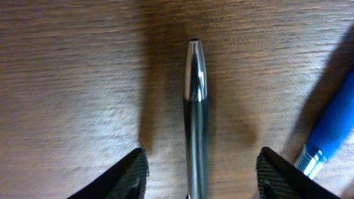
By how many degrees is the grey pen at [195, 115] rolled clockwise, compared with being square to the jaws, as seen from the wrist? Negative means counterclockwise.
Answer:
1
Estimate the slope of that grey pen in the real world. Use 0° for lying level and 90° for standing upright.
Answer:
3 degrees
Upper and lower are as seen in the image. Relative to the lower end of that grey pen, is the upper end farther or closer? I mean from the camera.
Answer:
Closer
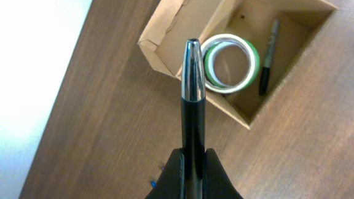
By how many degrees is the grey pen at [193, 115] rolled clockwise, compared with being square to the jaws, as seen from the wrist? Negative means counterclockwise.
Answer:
0
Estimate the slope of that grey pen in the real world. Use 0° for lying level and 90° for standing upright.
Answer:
10 degrees
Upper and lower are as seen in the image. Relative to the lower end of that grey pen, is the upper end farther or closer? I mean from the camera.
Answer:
Closer
